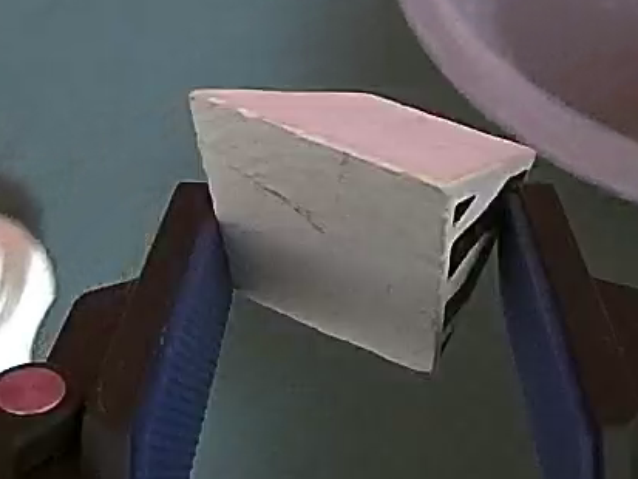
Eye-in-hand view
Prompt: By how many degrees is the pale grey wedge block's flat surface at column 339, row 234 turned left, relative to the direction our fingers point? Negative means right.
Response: 24

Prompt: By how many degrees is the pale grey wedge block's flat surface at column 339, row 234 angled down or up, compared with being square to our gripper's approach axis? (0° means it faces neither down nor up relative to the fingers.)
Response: 12° down.

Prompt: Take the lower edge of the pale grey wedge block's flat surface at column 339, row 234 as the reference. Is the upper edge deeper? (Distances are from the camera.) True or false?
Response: False.

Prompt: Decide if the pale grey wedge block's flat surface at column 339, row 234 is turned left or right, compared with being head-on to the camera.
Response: Left.

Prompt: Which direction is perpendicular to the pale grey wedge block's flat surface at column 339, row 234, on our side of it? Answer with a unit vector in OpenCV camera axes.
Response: [-0.44, 0.63, -0.64]

